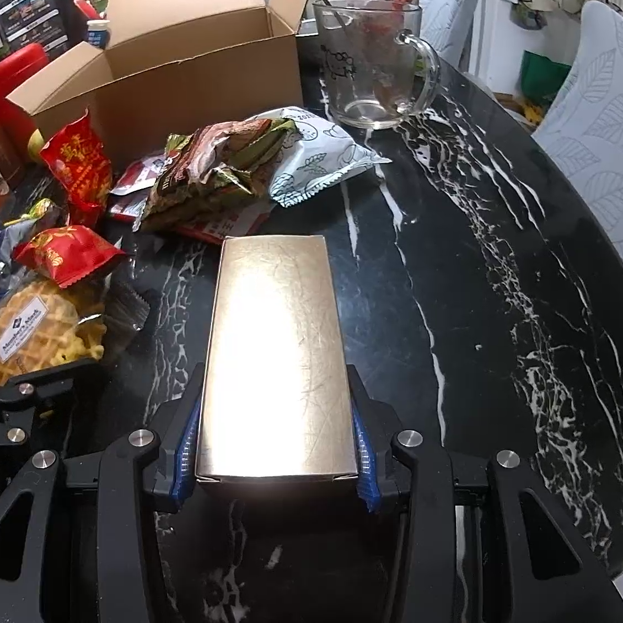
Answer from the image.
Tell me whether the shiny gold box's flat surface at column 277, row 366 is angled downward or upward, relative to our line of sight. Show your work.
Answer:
Normal (right, down, forward): x=0.04, y=-0.60, z=-0.80
Result: Up
